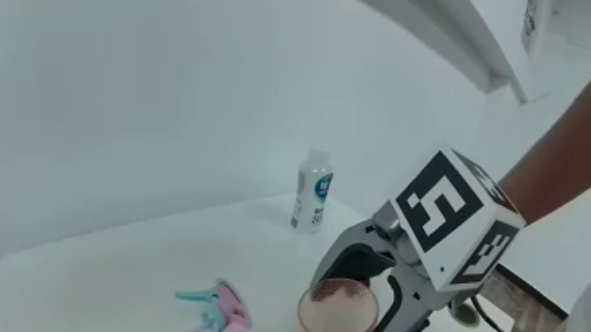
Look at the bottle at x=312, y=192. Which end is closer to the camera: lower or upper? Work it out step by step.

Ends: lower x=303, y=233; upper x=320, y=149
Axis, upper to lower (right, down, forward): (-0.17, 0.96, 0.20)
Result: Upper

